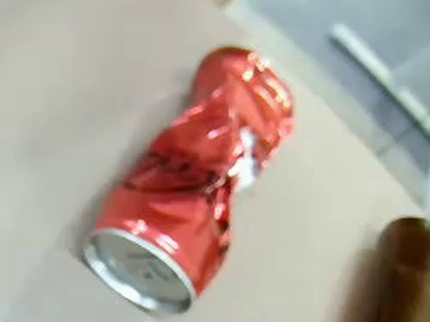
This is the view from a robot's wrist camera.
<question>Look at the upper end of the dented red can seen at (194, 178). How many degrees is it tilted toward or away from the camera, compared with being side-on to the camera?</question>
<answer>away by 35 deg</answer>
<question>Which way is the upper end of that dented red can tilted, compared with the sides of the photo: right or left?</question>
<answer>right</answer>
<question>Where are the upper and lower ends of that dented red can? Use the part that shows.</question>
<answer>(263, 57) and (120, 296)</answer>
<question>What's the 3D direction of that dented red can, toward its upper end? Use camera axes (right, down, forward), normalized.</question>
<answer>x=0.42, y=-0.70, z=0.58</answer>
